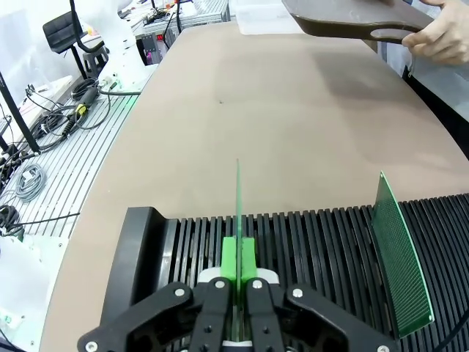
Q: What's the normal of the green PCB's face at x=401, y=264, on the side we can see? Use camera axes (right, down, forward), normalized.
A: x=-0.95, y=0.20, z=0.22
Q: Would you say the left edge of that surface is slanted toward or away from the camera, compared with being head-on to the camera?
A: away
